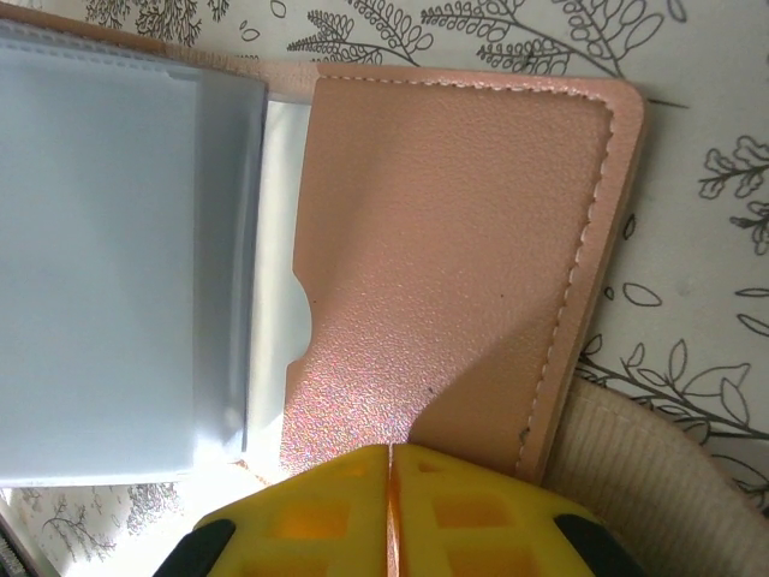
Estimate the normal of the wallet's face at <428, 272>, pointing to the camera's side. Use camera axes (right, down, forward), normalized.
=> [-0.61, 0.12, -0.78]
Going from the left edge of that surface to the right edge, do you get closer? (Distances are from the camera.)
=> yes
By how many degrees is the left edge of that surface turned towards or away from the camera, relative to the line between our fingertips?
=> 37 deg away from the camera
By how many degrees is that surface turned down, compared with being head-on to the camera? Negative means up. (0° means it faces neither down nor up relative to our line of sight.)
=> 6
